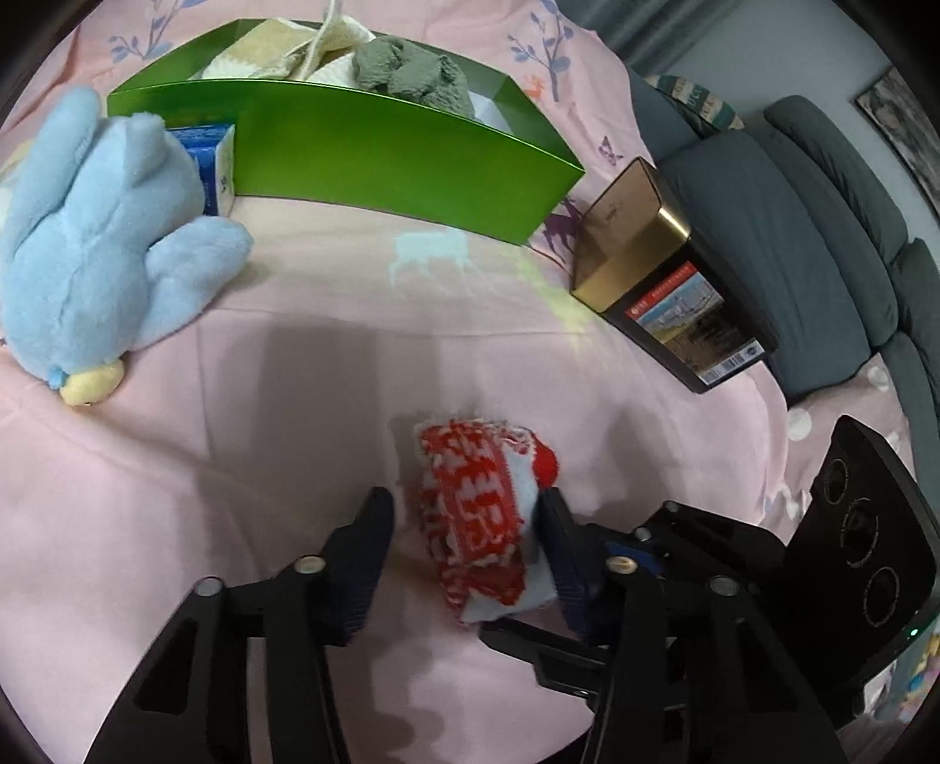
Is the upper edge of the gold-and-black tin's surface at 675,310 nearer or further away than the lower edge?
Nearer
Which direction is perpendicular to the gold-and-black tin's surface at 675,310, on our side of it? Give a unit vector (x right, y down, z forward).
x=-0.28, y=0.75, z=-0.59
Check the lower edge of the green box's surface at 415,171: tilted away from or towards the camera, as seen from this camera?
Away from the camera
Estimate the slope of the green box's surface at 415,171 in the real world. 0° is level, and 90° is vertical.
87 degrees
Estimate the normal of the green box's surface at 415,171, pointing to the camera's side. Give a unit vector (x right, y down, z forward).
x=0.14, y=0.91, z=-0.38
